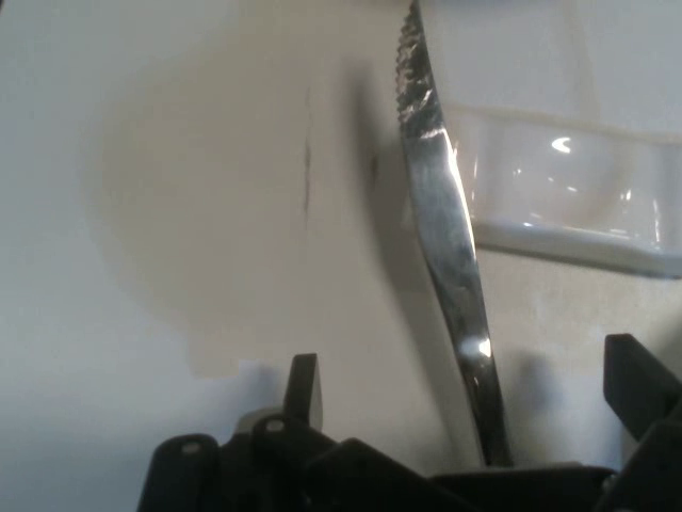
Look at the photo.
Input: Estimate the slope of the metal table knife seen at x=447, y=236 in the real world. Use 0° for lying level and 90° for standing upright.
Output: 13 degrees
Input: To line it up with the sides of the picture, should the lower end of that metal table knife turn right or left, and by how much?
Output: turn it left by 12 degrees
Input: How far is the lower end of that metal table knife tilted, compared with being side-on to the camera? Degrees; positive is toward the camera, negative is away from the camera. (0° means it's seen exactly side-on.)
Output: -3
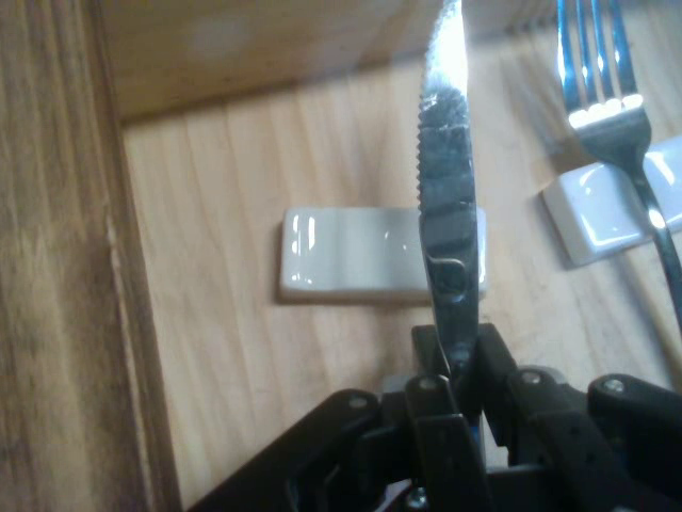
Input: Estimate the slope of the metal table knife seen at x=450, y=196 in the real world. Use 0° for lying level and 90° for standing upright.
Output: 23 degrees
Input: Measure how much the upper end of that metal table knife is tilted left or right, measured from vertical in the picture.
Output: left by 1 degree
